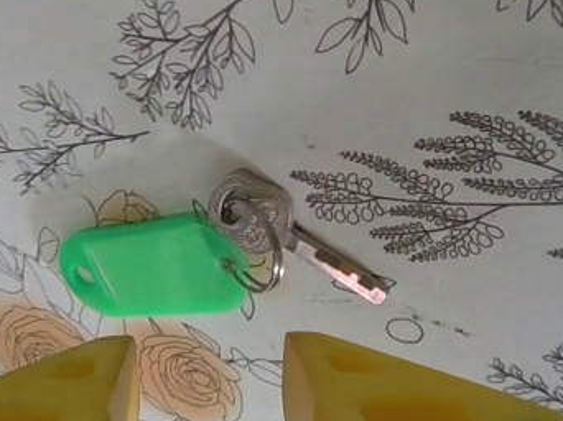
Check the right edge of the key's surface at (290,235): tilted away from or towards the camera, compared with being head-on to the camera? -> Towards the camera.
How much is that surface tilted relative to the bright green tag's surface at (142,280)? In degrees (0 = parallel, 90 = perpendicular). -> 10°.
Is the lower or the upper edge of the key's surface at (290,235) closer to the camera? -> The upper edge.
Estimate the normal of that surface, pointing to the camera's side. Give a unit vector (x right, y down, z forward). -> x=-0.26, y=0.41, z=-0.87
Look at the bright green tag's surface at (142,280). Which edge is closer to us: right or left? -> The right edge.
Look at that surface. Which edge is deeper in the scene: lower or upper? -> The lower edge.
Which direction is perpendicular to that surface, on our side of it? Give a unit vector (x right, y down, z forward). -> x=-0.37, y=0.52, z=-0.77
